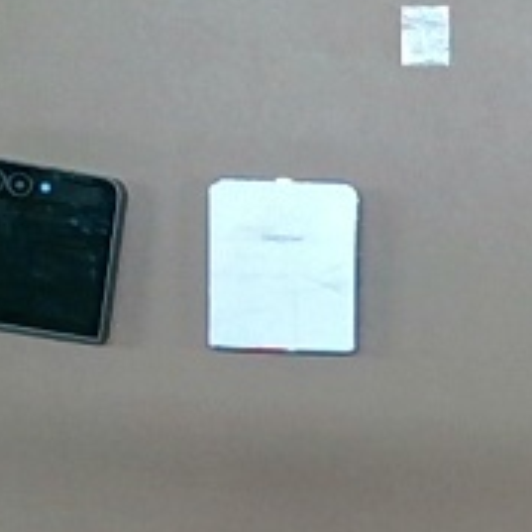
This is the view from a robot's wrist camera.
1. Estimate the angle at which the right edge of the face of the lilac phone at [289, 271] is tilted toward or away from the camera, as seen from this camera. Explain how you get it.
Normal (right, down, forward): [-0.15, 0.04, -0.99]
Result: 7° toward
